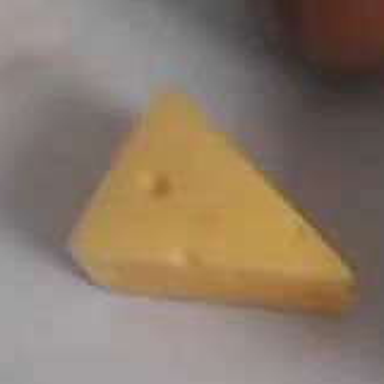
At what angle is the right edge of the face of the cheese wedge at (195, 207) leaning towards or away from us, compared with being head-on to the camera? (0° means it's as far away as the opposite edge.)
6 degrees towards.
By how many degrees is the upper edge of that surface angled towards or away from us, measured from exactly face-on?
18 degrees away.
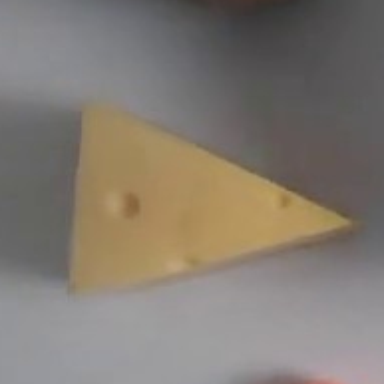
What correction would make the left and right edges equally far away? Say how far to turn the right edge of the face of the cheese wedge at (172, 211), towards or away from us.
Turn it 14 degrees away from us.
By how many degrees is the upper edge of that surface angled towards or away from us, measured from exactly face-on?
1 degree away.
